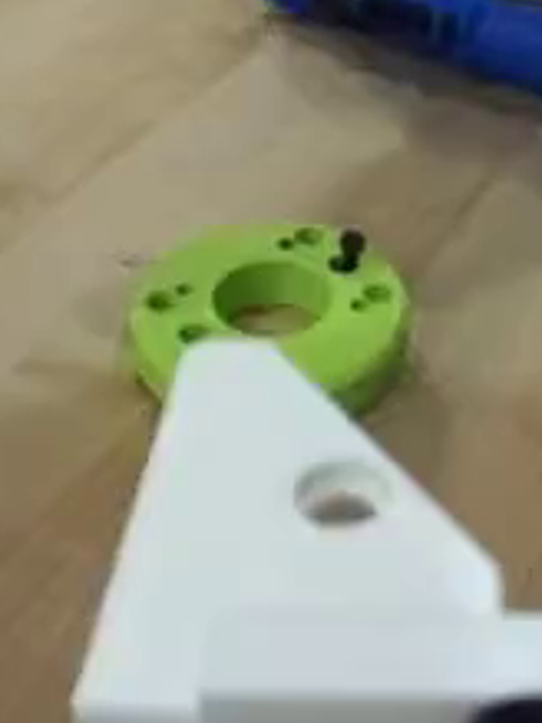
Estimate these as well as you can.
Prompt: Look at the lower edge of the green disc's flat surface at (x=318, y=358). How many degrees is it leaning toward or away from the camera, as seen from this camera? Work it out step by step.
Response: Normal (right, down, forward): [-0.05, -0.73, -0.69]
Result: Toward the camera by 47°

